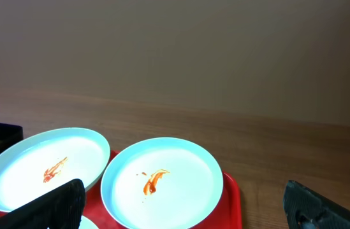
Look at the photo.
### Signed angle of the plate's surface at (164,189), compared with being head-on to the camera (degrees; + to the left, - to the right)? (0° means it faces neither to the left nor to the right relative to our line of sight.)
2

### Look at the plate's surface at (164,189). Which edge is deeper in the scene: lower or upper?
Upper.

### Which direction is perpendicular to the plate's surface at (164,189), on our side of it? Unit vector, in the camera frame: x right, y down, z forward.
(0.01, -0.84, -0.54)

